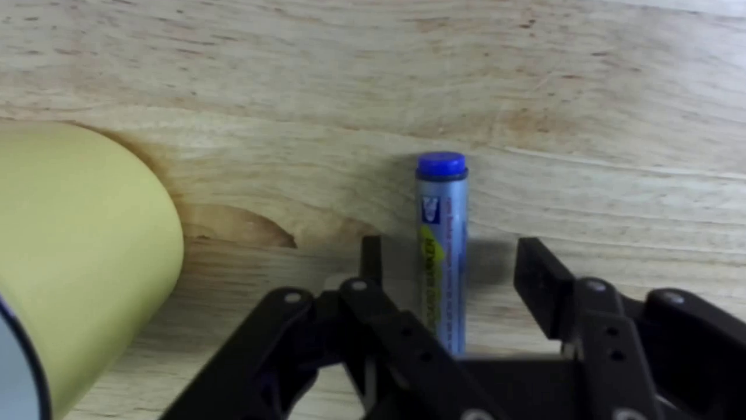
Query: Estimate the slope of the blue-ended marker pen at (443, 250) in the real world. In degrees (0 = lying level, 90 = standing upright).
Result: 1 degree
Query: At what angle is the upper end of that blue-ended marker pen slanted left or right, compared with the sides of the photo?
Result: Left by 2 degrees
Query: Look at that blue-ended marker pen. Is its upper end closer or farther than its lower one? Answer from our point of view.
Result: Closer
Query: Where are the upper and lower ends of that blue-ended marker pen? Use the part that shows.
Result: (439, 151) and (446, 354)
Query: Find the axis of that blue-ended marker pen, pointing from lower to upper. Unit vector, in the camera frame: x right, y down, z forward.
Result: (-0.09, -0.94, -0.33)
